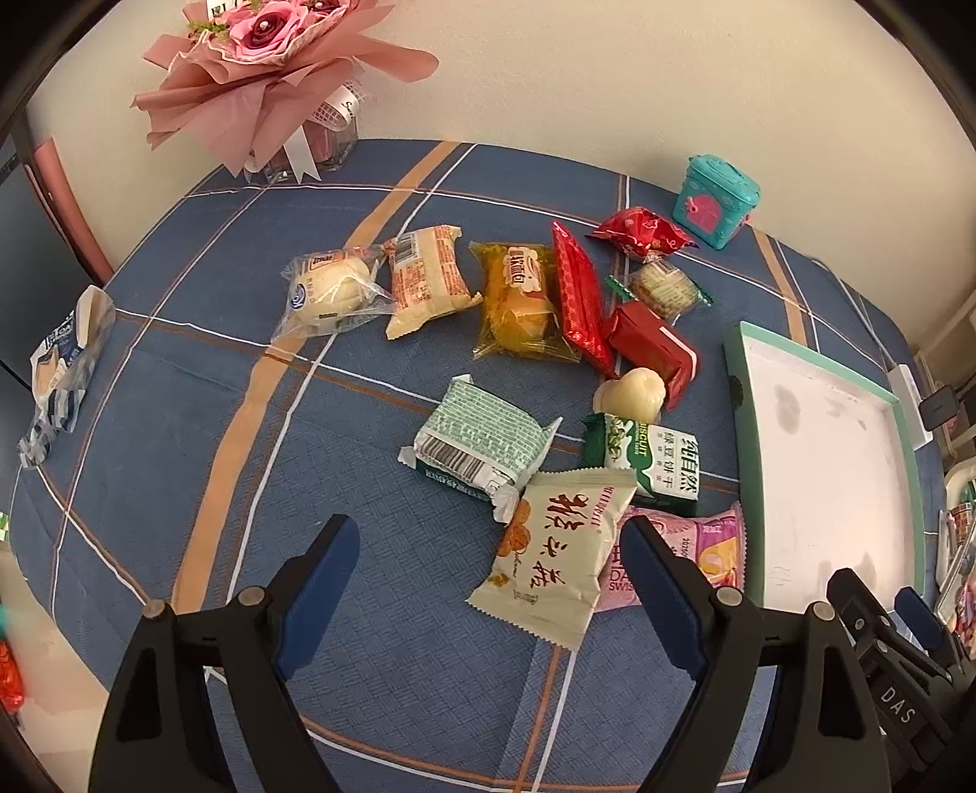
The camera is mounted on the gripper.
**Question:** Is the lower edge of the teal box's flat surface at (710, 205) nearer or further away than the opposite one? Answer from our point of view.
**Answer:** Further away.

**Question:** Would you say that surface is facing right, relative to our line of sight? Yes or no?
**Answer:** No.

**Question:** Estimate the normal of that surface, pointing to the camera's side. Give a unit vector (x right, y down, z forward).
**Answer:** x=-0.72, y=0.63, z=-0.31

